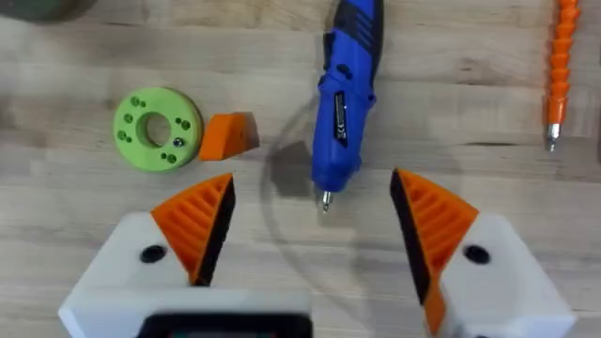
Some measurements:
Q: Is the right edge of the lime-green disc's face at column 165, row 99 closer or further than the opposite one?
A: Closer
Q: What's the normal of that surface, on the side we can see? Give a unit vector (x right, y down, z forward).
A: [-0.07, 0.13, -0.99]
